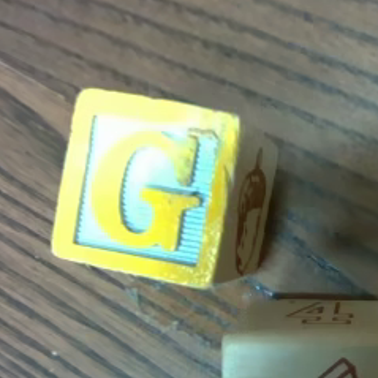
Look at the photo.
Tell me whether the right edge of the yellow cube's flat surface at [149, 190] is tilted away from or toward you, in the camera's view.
toward

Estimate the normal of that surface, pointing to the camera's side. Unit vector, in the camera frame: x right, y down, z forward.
x=-0.35, y=-0.11, z=-0.93

